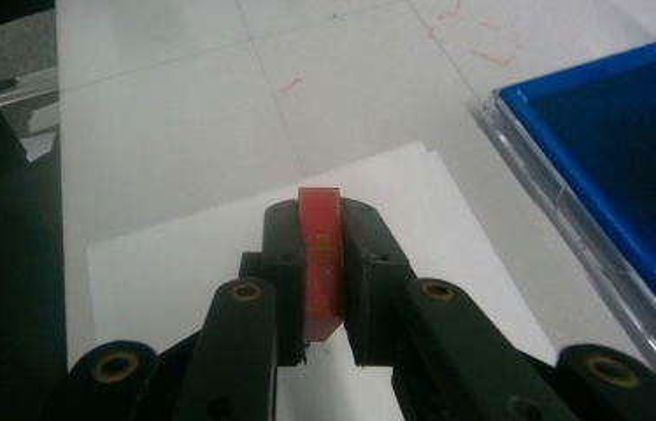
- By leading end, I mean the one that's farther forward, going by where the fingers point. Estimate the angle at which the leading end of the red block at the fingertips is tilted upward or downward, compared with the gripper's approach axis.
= upward by 44°
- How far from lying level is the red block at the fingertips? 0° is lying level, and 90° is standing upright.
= 2°
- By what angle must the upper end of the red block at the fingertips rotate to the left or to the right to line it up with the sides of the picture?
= turn it to the right by 2°
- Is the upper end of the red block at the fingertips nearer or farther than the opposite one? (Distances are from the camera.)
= farther
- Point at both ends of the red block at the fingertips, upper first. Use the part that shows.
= (x=320, y=187) and (x=327, y=341)
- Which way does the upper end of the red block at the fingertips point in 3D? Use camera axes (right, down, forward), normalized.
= [-0.04, -0.88, 0.47]
